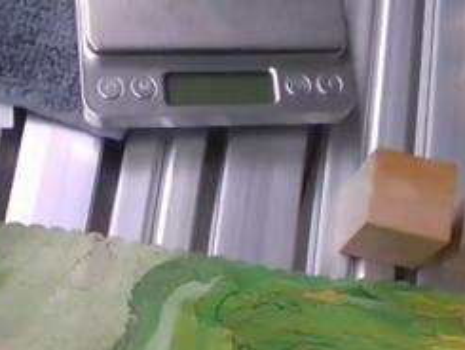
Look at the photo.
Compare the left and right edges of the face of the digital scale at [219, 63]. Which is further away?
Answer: right
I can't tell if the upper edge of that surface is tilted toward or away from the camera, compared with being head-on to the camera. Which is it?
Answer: away
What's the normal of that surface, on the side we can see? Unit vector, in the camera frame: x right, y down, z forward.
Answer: [0.21, -0.19, -0.96]
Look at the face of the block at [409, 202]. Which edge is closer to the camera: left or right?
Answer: left
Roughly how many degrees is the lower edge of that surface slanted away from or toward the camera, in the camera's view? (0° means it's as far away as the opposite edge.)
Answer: 23 degrees toward
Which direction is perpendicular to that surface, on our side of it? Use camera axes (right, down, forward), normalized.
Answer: [0.18, -0.40, -0.90]
